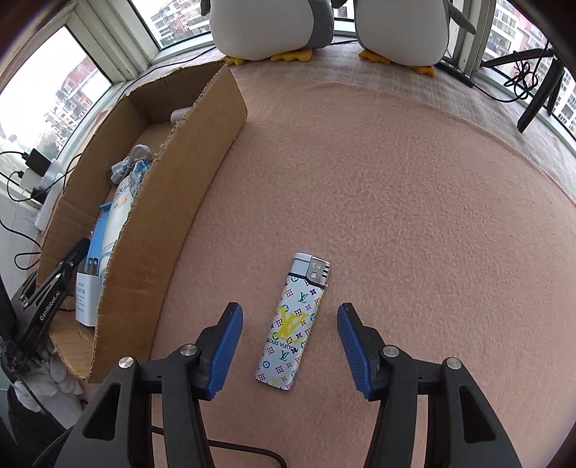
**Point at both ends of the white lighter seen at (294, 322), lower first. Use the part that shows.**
(271, 386) and (315, 256)

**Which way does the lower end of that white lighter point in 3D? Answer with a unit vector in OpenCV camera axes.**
x=-0.32, y=0.90, z=-0.29

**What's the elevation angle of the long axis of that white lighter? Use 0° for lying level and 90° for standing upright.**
1°

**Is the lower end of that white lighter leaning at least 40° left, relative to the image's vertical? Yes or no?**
no

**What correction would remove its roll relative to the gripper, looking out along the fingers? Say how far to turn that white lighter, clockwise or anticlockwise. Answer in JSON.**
{"turn": "anticlockwise", "degrees": 21}

